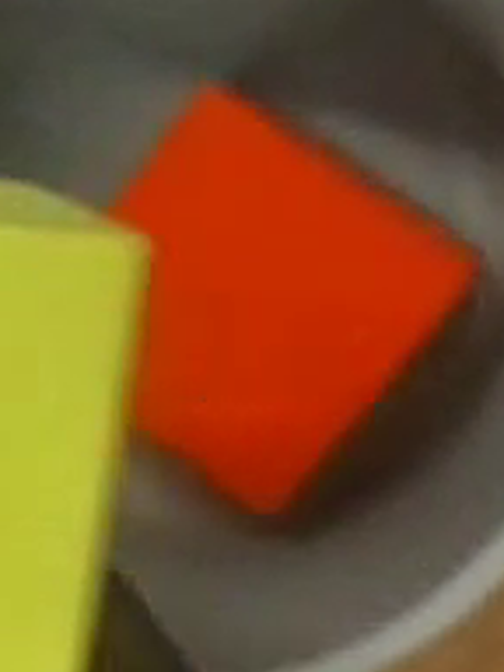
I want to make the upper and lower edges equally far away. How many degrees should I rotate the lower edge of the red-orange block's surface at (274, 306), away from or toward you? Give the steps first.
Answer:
Normal (right, down, forward): (-0.10, 0.14, -0.99)
Result: Turn it 7 deg toward me.
